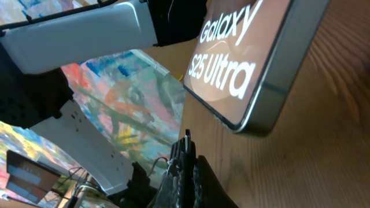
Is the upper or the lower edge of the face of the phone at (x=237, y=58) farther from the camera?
The upper edge
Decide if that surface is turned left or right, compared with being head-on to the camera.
Left
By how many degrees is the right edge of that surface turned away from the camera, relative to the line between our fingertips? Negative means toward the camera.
-68
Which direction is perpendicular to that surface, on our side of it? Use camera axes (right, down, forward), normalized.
(-0.93, -0.28, -0.26)
